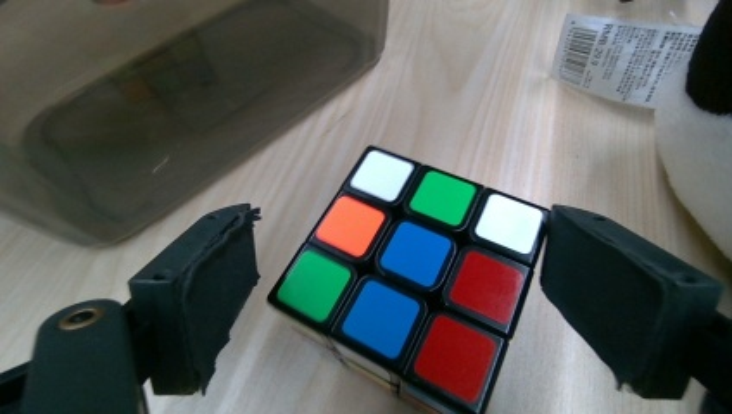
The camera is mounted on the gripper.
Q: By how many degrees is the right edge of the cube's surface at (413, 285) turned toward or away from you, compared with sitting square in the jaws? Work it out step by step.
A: Normal (right, down, forward): (-0.08, -0.51, -0.86)
Line between the fingertips: (1.00, 0.00, 0.00)
Result: toward me by 5°
